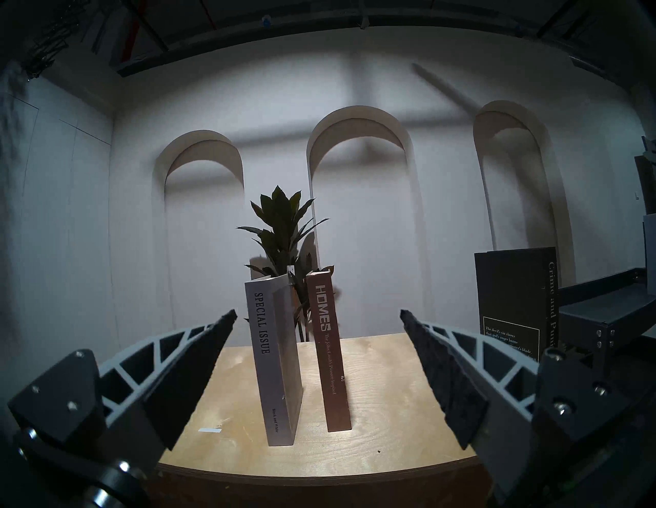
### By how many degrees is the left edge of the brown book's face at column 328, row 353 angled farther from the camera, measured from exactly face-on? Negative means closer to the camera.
1

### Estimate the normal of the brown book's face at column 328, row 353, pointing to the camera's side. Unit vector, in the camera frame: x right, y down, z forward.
x=-0.01, y=-0.02, z=-1.00

